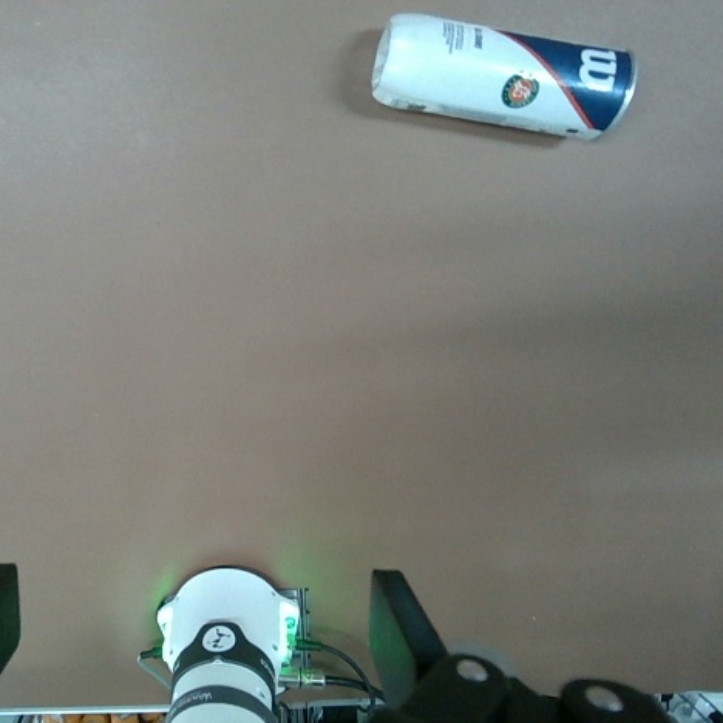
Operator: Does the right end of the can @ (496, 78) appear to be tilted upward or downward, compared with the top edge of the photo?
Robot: down
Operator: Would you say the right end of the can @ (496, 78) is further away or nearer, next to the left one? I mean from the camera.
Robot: further away
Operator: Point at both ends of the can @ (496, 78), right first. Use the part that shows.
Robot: (628, 105) and (376, 54)
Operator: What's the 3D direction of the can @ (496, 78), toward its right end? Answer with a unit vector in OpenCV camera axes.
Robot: x=0.96, y=0.19, z=0.21
